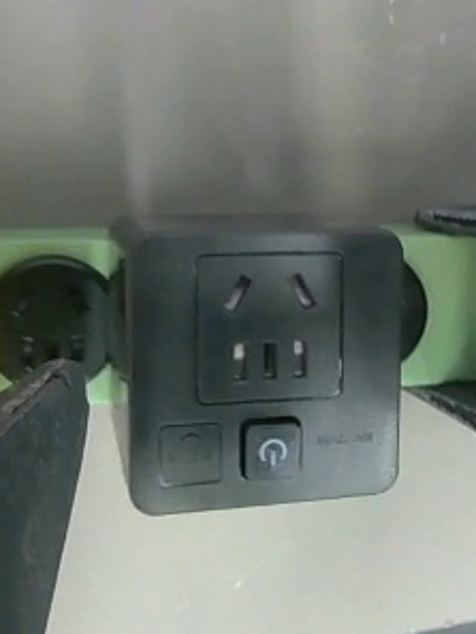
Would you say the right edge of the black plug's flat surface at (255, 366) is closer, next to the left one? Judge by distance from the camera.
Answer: No
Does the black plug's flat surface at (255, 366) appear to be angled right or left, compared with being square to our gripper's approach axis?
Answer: Right
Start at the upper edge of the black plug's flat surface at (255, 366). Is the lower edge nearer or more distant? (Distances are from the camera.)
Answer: More distant
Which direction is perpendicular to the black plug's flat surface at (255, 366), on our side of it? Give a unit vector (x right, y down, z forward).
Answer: [0.20, 0.20, -0.96]
